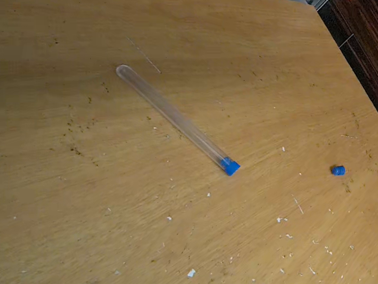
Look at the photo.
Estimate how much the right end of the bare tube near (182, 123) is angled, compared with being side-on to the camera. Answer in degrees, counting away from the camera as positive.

-9

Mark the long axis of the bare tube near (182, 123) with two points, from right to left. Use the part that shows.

(235, 171) and (118, 66)

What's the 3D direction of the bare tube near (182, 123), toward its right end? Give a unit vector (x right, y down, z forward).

(0.70, 0.71, -0.11)

